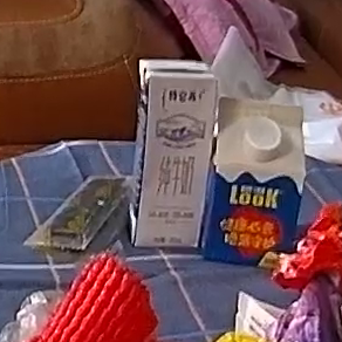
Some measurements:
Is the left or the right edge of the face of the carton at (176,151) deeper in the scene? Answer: Right.
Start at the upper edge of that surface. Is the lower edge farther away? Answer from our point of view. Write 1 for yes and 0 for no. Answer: 1
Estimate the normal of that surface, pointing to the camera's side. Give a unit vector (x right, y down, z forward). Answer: [0.18, 0.38, -0.91]
